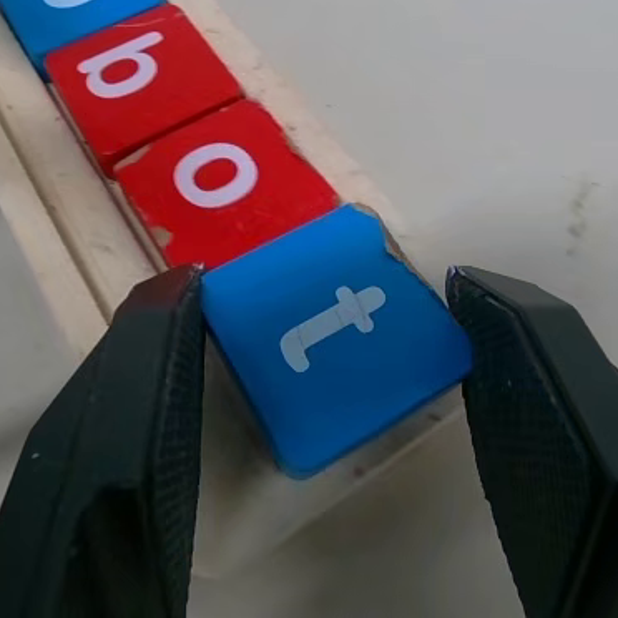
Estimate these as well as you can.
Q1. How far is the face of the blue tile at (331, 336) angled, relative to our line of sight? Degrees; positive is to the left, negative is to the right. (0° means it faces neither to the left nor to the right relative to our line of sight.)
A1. -3

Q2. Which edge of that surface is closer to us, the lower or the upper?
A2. lower

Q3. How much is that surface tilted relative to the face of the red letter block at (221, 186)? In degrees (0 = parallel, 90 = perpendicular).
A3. 4°

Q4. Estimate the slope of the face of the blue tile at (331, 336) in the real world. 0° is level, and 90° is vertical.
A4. 5°

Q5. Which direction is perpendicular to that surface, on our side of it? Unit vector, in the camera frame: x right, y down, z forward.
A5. x=0.01, y=-0.46, z=-0.89

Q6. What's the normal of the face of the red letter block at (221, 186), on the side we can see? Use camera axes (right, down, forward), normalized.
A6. x=0.02, y=-0.40, z=-0.92

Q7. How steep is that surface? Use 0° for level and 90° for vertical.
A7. 1°

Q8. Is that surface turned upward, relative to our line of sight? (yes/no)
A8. yes

